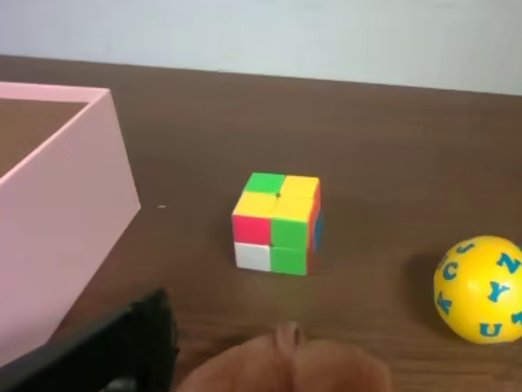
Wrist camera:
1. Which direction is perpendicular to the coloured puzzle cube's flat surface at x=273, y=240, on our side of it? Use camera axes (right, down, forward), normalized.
(-0.28, 0.61, -0.74)
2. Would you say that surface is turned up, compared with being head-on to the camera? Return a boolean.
False
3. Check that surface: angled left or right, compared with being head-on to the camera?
Left.
